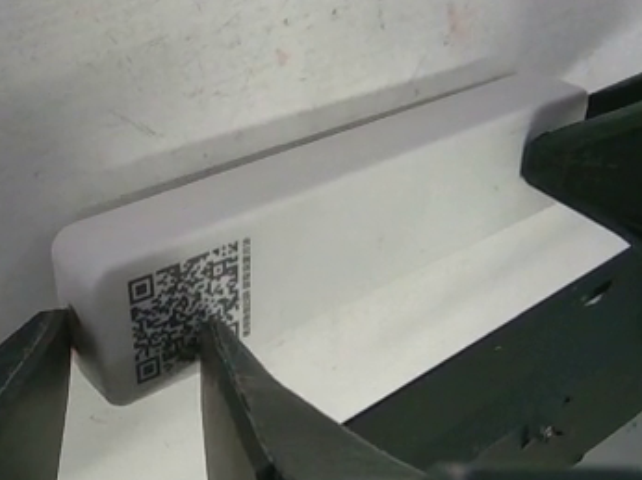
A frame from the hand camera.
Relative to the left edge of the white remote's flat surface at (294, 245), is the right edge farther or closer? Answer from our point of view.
farther
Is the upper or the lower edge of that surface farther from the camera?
the lower edge
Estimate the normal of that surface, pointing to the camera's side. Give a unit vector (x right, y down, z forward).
[0.65, 0.41, -0.64]
